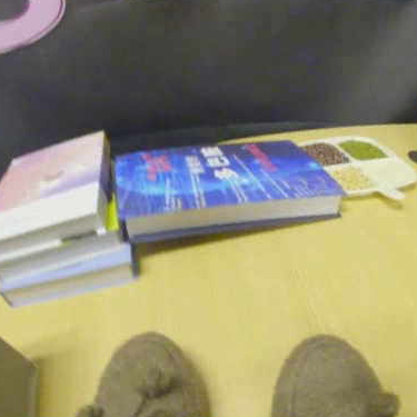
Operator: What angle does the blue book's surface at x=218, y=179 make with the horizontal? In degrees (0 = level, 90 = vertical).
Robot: 9 deg
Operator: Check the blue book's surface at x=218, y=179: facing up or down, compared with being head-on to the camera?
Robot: up
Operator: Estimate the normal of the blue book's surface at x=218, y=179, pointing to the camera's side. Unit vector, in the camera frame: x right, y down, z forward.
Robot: (-0.01, -0.82, -0.57)
